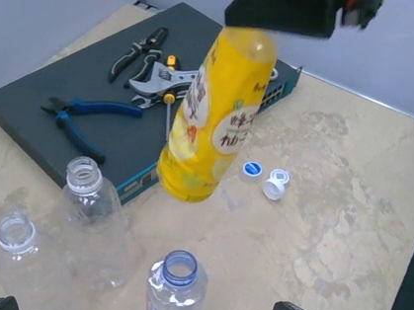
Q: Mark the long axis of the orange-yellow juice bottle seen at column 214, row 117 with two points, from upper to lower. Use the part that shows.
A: column 254, row 27 and column 179, row 198
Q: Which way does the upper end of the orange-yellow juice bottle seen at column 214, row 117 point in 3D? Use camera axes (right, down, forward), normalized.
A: [0.34, -0.75, -0.57]
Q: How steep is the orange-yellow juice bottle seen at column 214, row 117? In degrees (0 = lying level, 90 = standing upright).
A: 74 degrees
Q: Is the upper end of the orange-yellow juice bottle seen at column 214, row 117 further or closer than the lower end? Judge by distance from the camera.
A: closer
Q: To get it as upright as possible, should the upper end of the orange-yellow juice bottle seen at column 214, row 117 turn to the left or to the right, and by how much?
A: turn it left by 13 degrees
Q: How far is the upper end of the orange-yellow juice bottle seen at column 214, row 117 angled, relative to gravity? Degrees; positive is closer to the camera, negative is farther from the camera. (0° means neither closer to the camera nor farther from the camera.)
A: -10
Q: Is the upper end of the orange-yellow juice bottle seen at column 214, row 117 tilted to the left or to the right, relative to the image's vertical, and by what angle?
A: right by 24 degrees
